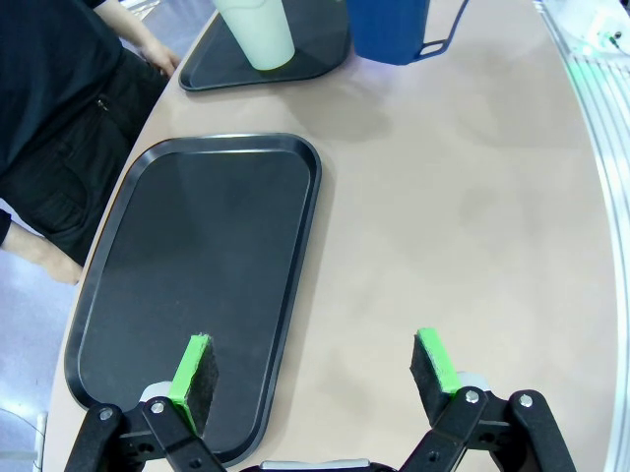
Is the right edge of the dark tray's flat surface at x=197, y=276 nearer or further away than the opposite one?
Nearer.
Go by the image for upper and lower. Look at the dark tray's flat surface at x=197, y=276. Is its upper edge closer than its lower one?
No.
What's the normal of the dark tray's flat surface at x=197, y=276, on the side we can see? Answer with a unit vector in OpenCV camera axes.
[-0.23, -0.41, -0.88]
